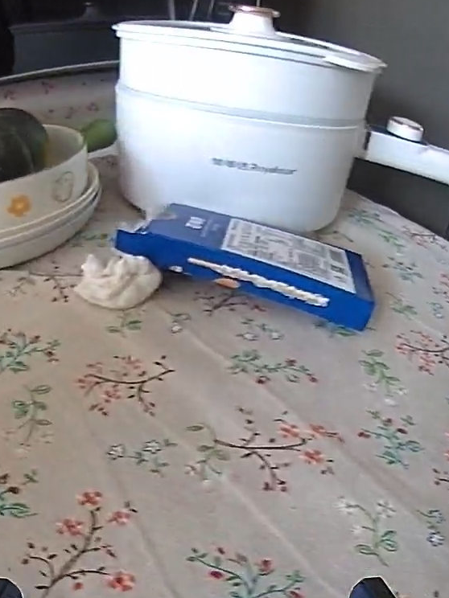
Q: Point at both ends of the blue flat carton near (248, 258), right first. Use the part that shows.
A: (379, 302) and (114, 224)
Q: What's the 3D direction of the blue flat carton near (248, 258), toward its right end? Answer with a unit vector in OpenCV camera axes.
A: x=0.96, y=0.27, z=0.02
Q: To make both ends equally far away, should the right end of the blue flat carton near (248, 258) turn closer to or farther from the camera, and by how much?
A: turn it closer to the camera by 3°
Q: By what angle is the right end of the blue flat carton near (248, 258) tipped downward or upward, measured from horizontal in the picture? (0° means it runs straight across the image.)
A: downward by 16°
